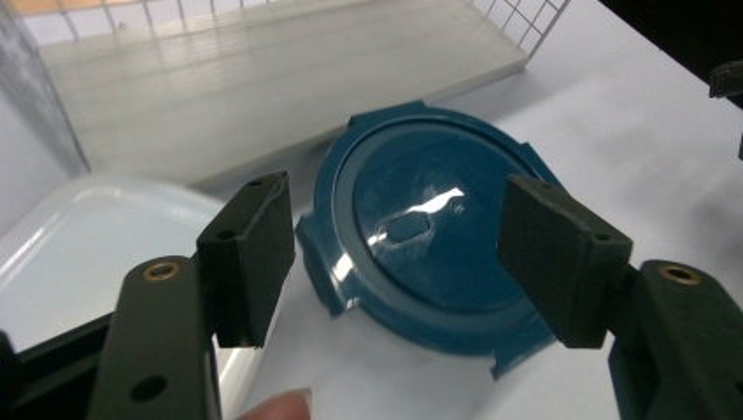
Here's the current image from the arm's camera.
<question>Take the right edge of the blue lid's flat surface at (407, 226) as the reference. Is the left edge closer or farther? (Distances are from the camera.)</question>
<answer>closer</answer>
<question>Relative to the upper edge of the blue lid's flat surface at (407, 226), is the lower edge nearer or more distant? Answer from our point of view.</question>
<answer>nearer</answer>
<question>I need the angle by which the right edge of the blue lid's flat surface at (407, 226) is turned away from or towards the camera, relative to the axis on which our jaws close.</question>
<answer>12 degrees away</answer>
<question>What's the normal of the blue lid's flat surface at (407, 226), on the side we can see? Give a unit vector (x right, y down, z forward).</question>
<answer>(0.21, -0.50, -0.84)</answer>
